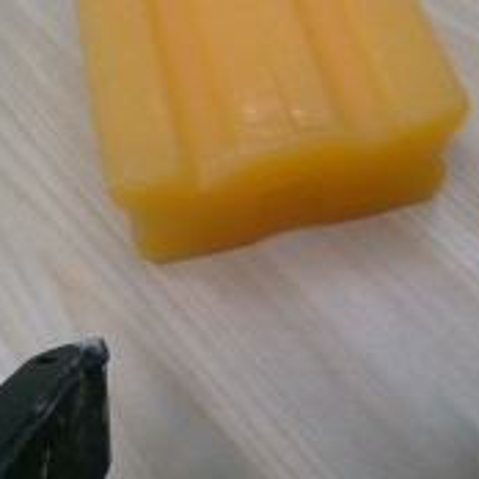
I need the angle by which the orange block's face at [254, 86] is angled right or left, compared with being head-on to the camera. Left by 2°.
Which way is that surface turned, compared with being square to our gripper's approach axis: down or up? Up.
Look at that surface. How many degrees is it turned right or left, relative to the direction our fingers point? Left by 1°.
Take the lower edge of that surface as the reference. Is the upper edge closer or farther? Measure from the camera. Farther.
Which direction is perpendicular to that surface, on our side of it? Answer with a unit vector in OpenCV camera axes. [-0.05, -0.50, -0.86]
